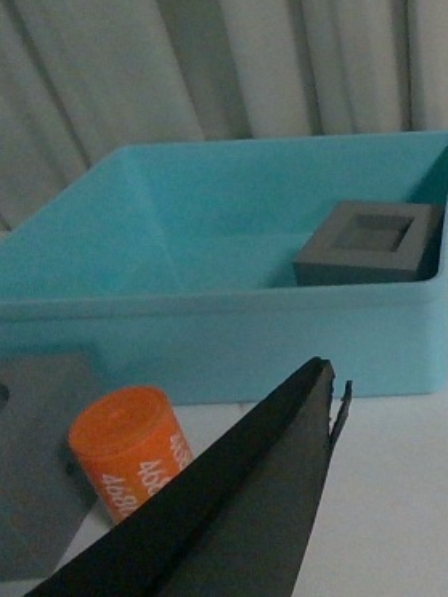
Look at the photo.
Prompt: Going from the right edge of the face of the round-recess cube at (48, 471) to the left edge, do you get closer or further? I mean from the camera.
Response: closer

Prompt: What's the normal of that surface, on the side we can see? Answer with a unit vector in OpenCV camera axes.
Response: [0.91, 0.00, -0.41]

